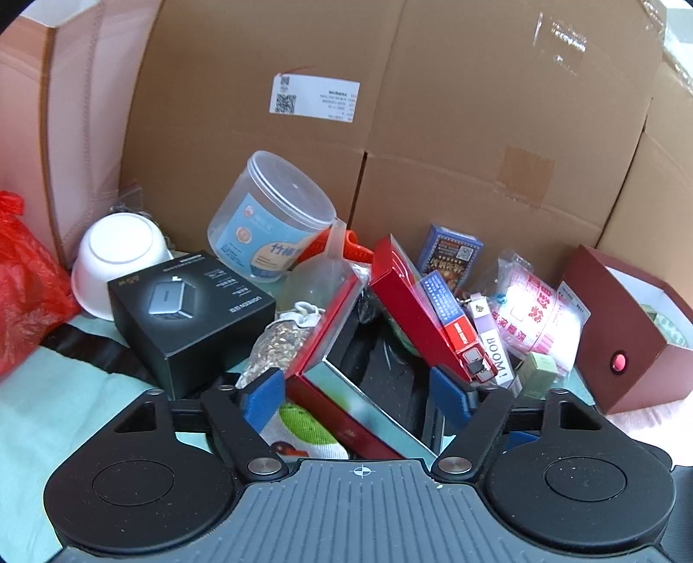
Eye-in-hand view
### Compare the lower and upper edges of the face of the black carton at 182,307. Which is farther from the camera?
upper

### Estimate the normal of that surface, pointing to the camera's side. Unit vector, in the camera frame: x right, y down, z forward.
x=0.26, y=-0.83, z=-0.49

